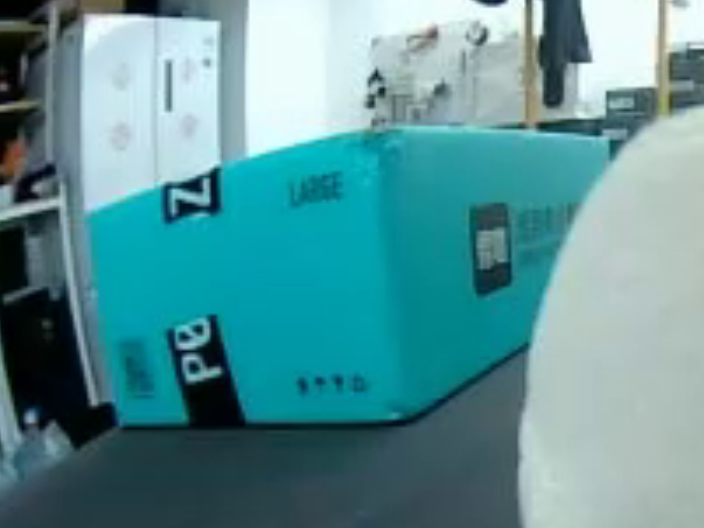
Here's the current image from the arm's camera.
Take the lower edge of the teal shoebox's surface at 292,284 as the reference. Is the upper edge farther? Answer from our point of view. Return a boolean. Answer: False
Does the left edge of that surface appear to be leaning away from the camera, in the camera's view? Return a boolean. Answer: True
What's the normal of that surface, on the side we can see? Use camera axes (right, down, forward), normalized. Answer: (-0.57, 0.16, -0.80)
